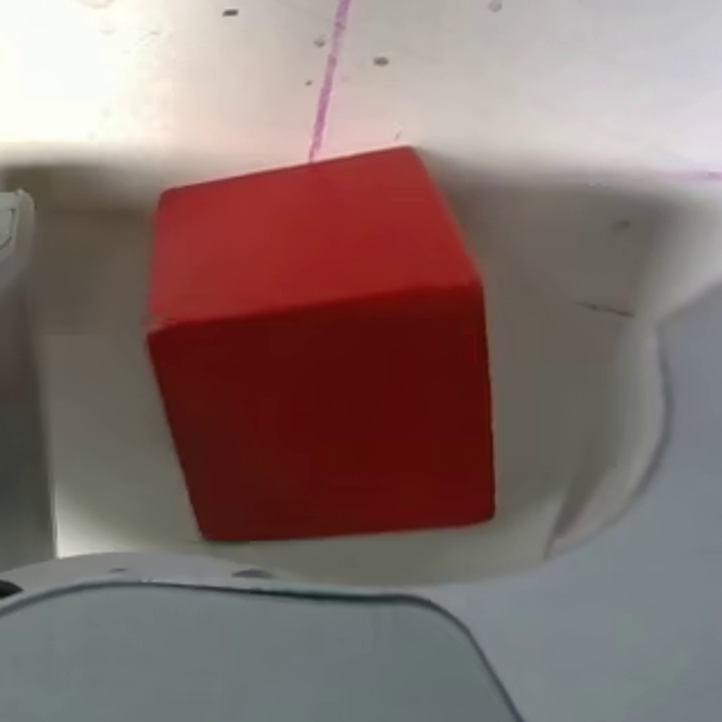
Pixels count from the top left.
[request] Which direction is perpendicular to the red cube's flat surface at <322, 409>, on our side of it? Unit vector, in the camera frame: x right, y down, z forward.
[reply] [0.17, 0.51, -0.84]
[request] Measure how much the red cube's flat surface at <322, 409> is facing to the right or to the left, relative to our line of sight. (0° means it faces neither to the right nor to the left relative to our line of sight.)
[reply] right by 9 deg
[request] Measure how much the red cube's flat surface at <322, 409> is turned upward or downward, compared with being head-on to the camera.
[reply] down by 34 deg
